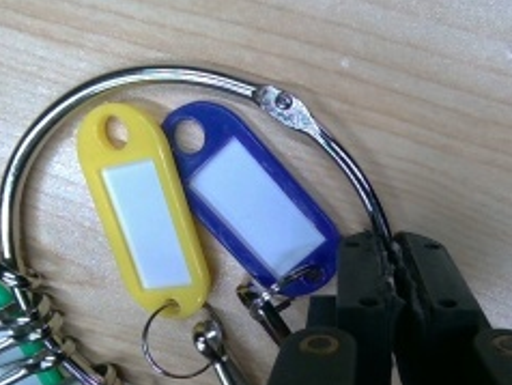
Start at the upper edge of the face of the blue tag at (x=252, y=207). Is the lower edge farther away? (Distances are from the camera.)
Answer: yes
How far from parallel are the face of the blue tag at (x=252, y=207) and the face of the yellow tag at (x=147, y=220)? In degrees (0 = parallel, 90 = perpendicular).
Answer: 1 deg
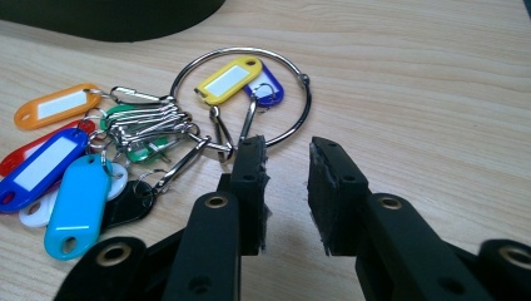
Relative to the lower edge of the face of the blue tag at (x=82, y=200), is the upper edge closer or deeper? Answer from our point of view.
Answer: deeper
